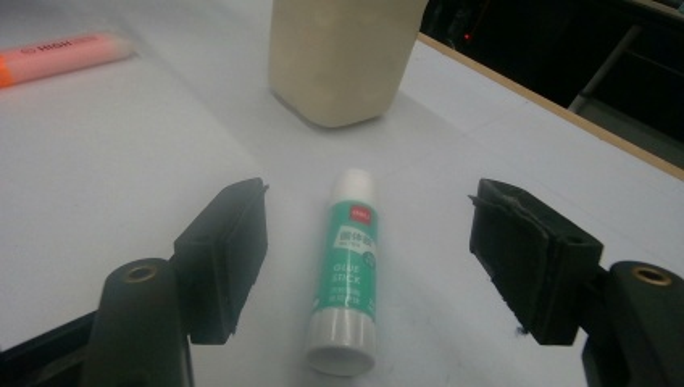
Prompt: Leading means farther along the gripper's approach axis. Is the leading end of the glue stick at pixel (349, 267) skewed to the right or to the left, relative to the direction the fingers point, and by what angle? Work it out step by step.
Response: Ends: upper (357, 169); lower (340, 375)
Axis, lower to upper (right, down, forward): (0.09, -0.71, 0.70)
Fingers: (-0.01, -0.31, 0.95)
Result: 6 degrees right

